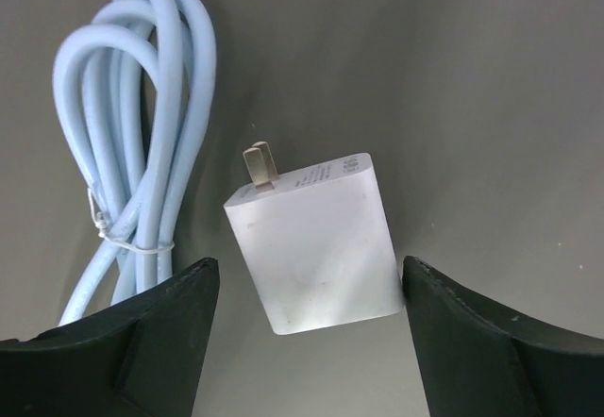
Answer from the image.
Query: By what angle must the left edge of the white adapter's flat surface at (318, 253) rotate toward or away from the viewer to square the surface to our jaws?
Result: Turn it toward the viewer by 5°
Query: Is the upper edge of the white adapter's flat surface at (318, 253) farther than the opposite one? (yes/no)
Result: No
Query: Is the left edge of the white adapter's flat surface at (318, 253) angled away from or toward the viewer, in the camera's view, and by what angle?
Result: Away by 5°
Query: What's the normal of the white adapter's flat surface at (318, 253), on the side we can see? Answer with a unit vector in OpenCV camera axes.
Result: x=-0.11, y=0.34, z=-0.93
